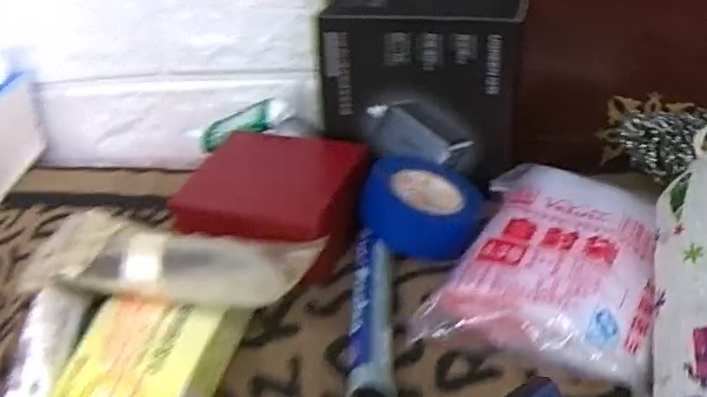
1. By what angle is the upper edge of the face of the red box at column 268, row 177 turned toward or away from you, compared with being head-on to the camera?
58 degrees away
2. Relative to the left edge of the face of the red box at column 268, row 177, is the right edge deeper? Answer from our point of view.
No
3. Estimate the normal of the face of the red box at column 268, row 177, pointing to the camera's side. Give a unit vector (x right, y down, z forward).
(-0.07, -0.82, -0.57)
